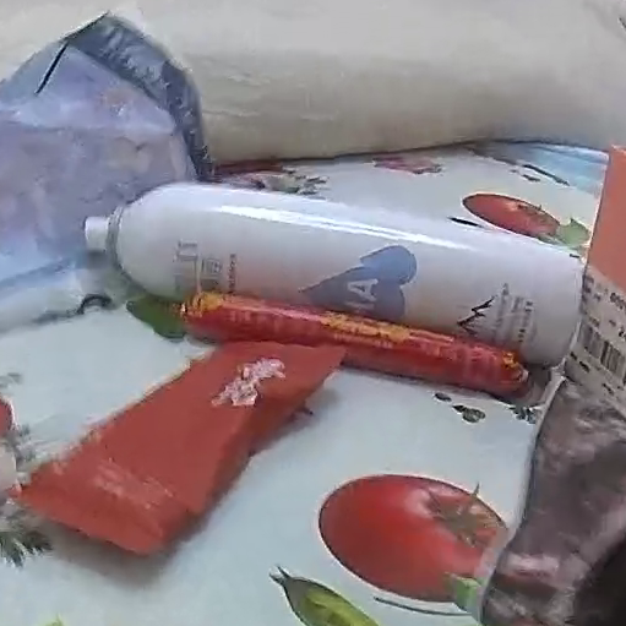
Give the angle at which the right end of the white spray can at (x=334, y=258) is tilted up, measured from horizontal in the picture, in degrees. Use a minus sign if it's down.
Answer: -9
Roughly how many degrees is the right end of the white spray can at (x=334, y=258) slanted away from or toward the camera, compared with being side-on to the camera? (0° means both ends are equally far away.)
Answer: 4 deg toward
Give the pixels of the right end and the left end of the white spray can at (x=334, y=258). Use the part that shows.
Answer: (x=580, y=308) and (x=84, y=229)
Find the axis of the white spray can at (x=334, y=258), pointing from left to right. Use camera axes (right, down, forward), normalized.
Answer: (0.99, 0.15, -0.08)
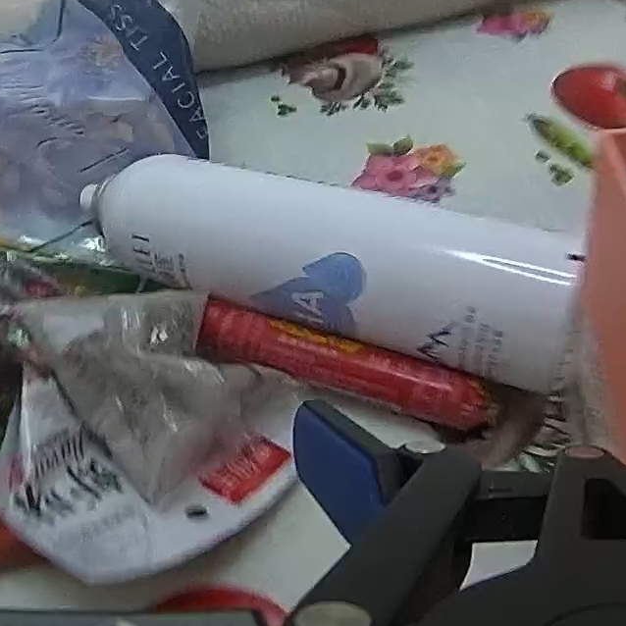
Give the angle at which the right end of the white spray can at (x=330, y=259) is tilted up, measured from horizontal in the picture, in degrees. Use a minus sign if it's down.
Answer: -15
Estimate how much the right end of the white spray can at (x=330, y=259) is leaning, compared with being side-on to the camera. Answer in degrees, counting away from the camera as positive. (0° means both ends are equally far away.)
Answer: -25
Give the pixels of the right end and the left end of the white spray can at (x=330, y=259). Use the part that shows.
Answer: (x=572, y=327) and (x=84, y=193)
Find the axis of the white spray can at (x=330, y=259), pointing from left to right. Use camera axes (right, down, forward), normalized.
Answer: (0.89, 0.28, -0.37)
